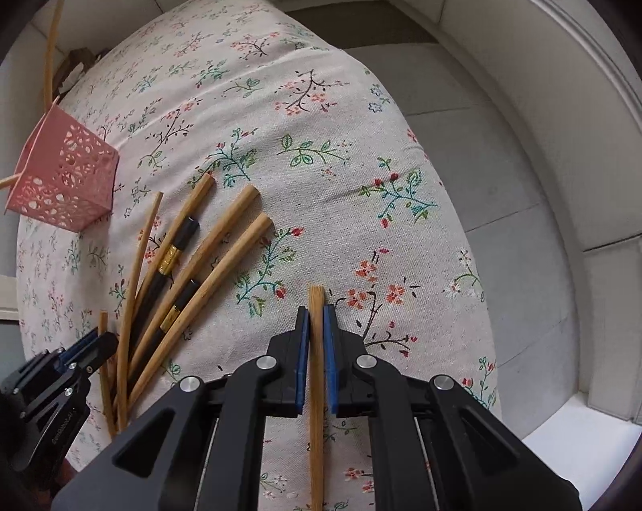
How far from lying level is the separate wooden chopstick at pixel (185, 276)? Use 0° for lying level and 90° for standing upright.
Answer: 1°
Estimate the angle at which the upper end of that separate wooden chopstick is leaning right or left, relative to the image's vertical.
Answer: 35° right
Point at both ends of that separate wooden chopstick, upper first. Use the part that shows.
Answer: (255, 188) and (128, 370)
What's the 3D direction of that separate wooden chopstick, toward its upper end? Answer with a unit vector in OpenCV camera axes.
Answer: x=0.63, y=-0.77, z=0.08
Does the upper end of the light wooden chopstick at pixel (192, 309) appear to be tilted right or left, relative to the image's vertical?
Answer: right
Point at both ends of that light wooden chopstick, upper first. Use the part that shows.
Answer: (267, 216) and (128, 405)
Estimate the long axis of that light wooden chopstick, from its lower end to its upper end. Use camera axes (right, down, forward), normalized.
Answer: x=0.65, y=-0.75, z=0.06
